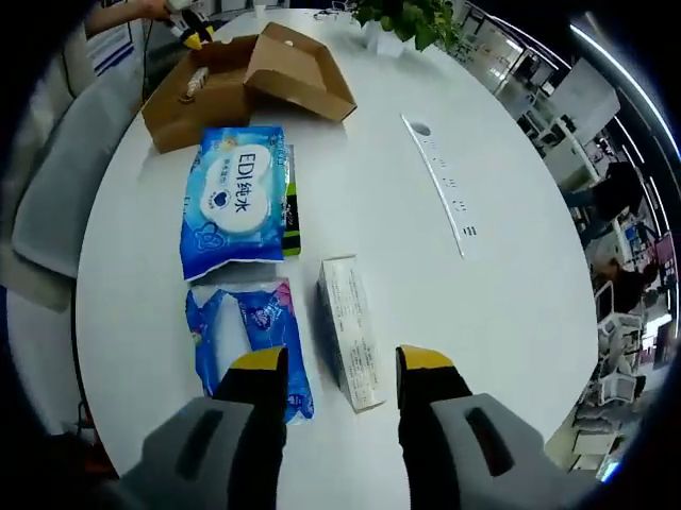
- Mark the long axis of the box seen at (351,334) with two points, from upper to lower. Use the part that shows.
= (336,258) and (367,409)
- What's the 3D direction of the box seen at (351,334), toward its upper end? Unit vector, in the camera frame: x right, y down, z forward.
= (-0.19, -0.93, 0.32)
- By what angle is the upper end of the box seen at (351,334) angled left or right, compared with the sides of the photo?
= Left by 12°
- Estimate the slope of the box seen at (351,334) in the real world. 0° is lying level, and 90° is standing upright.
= 1°
